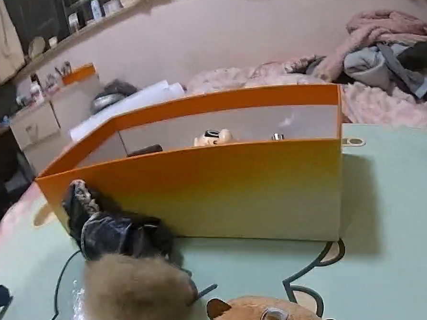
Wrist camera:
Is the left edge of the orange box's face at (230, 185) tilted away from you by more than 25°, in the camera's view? no
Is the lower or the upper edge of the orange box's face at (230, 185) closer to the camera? the upper edge
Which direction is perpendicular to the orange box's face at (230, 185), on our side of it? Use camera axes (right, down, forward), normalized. [-0.28, 0.50, -0.82]
